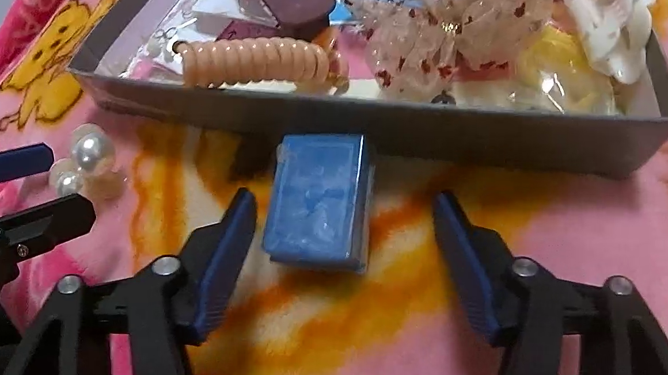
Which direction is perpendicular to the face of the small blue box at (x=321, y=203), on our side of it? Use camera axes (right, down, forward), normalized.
(-0.17, -0.30, -0.94)
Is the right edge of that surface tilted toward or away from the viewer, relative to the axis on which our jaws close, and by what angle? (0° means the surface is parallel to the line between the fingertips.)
toward by 8°
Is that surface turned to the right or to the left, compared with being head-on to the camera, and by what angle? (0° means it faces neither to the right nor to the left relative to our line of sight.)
left by 12°
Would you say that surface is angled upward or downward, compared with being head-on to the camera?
up
